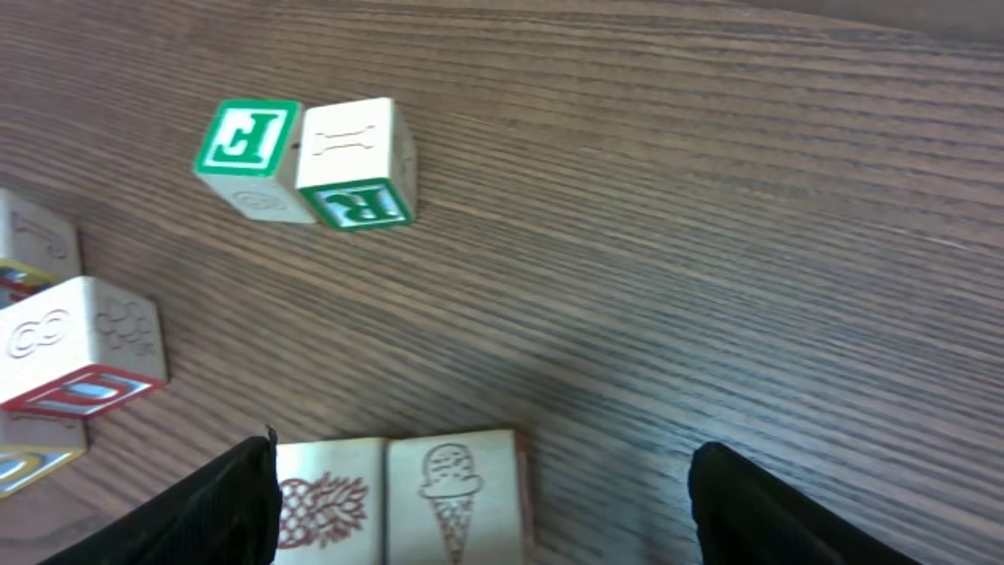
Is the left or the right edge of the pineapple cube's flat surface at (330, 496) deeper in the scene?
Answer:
the left edge
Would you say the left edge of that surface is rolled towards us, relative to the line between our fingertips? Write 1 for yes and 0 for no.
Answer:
0
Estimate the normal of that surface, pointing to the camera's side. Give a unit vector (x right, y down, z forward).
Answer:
x=-0.14, y=-0.36, z=-0.92
